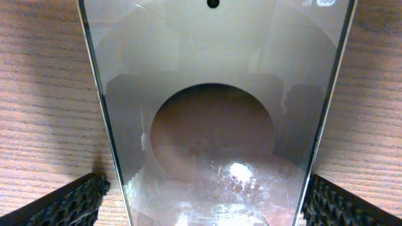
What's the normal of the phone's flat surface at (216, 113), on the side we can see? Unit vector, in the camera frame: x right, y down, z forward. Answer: x=-0.02, y=0.40, z=-0.92
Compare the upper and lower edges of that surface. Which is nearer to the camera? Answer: The upper edge
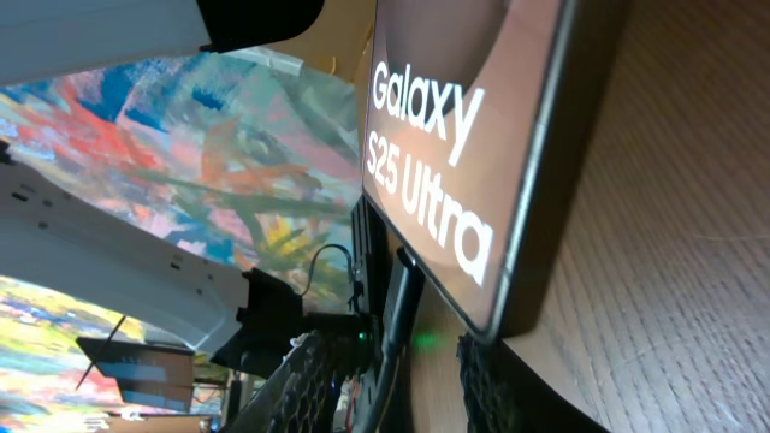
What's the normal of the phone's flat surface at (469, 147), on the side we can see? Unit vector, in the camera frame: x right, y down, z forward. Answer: x=-0.94, y=0.02, z=-0.34
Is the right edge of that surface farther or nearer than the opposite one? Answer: Nearer
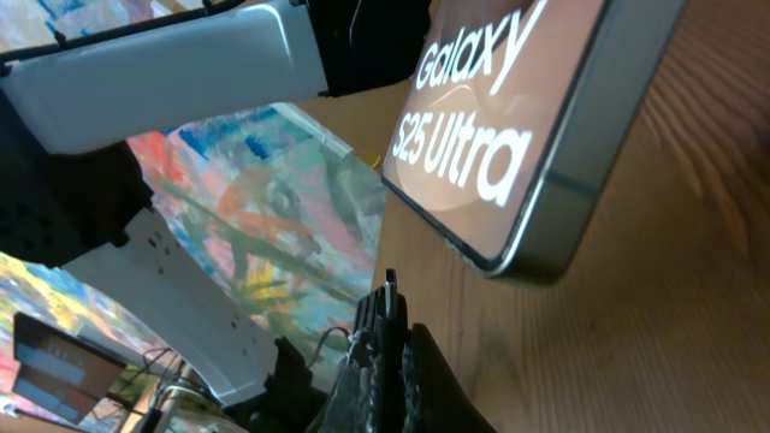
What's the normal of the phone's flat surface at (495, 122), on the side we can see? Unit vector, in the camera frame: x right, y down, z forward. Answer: x=-0.93, y=-0.28, z=-0.26
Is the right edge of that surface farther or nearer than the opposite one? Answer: Nearer
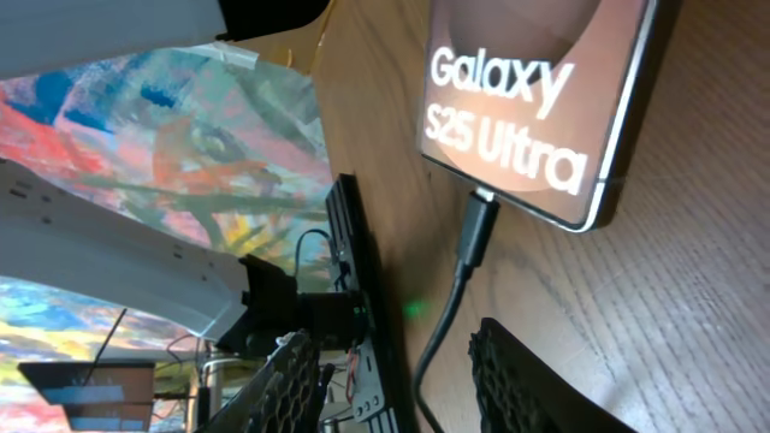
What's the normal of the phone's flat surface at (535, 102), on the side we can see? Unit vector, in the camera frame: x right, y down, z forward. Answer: x=-0.89, y=0.12, z=-0.45
